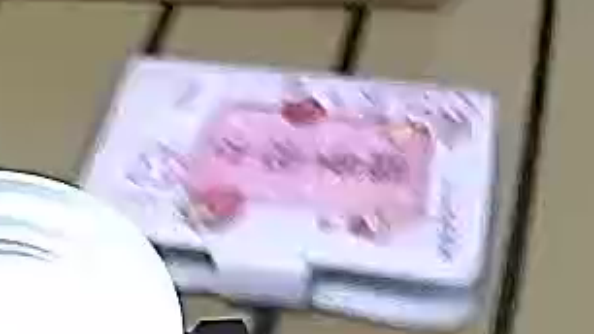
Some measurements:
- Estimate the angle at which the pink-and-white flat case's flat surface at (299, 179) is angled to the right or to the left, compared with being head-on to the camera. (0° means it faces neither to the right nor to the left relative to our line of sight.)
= Right by 1°.
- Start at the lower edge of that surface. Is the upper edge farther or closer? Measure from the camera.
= Farther.
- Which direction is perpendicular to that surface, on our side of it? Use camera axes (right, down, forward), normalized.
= [0.01, -0.71, -0.70]
